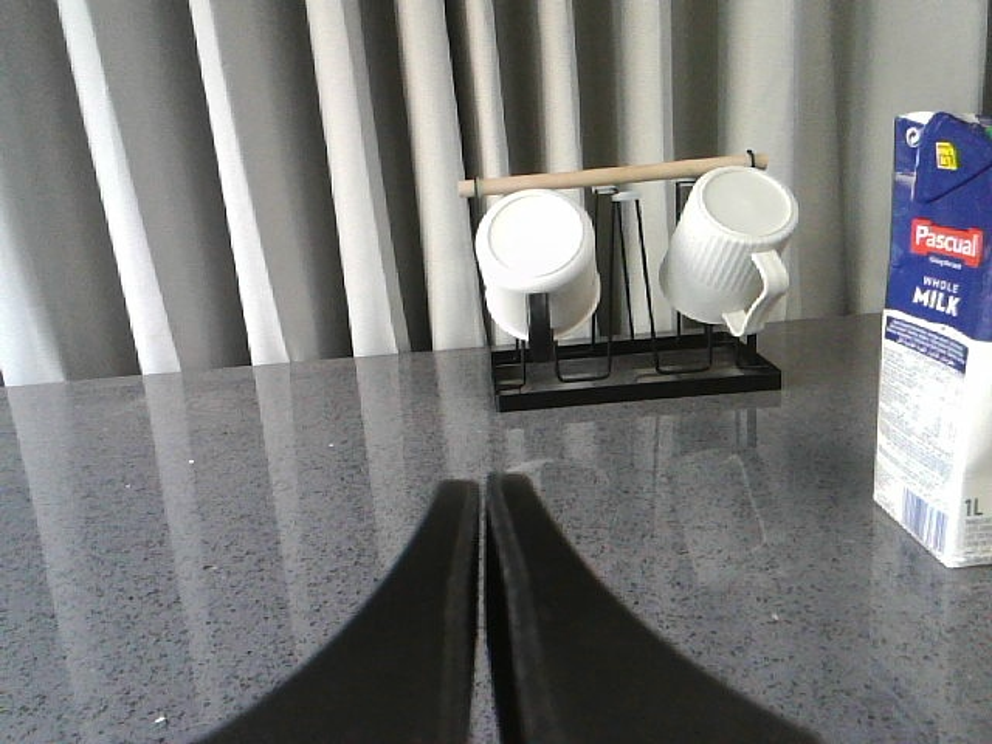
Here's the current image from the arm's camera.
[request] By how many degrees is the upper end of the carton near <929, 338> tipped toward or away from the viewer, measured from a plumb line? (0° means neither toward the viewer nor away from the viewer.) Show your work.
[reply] Ends: upper <938, 111>; lower <920, 562>
Axis, lower to upper (right, down, forward): (-0.08, -0.96, -0.26)
Up: (-0.09, -0.95, -0.31)
Result: 3° away
